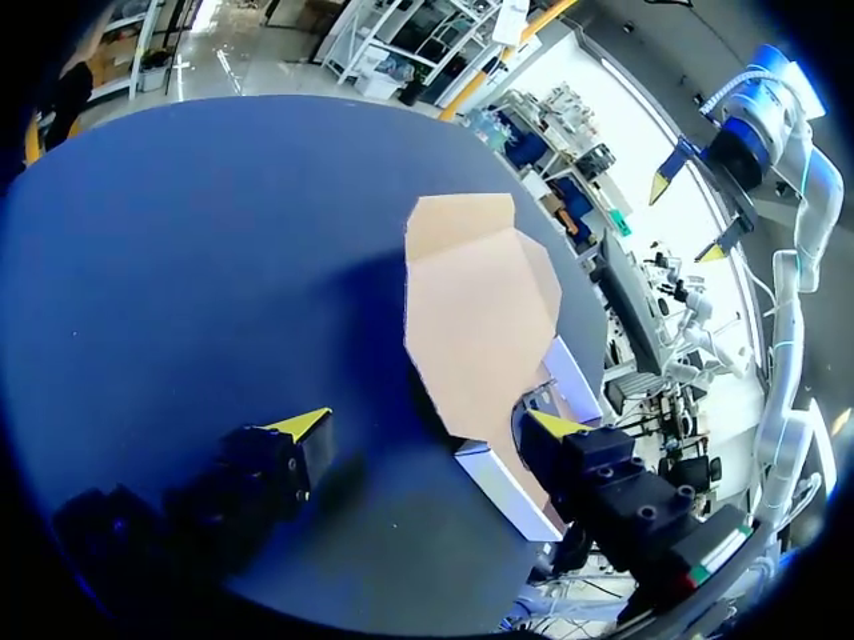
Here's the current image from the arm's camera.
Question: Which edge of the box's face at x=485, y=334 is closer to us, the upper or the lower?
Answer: The lower edge

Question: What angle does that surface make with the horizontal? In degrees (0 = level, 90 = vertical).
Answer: 13°

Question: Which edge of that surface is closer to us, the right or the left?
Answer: The left edge

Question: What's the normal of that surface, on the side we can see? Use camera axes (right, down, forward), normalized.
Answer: (0.70, -0.24, -0.67)

